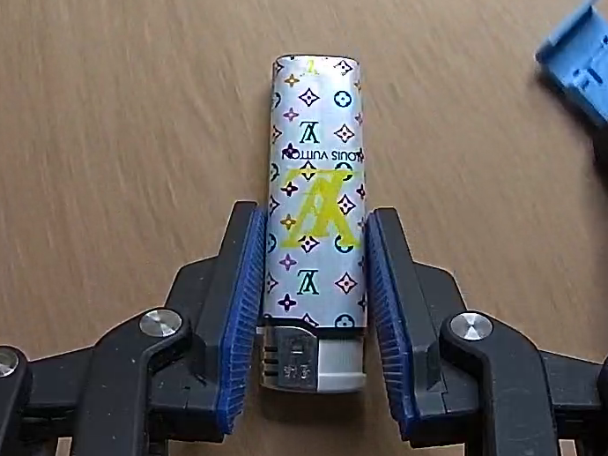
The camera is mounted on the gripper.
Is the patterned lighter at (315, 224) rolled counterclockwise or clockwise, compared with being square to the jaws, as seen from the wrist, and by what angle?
1° CW
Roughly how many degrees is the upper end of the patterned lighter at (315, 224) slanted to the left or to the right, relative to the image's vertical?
0°
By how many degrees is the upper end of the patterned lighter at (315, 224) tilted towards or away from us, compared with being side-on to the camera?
12° away
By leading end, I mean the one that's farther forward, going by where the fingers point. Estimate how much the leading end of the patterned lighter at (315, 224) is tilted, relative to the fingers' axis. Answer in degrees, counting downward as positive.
-48
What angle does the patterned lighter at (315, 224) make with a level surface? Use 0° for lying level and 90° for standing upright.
0°
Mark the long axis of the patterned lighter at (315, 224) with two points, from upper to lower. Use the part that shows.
(316, 55) and (313, 392)
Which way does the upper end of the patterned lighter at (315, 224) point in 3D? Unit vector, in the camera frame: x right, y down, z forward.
x=0.01, y=-0.98, z=0.18
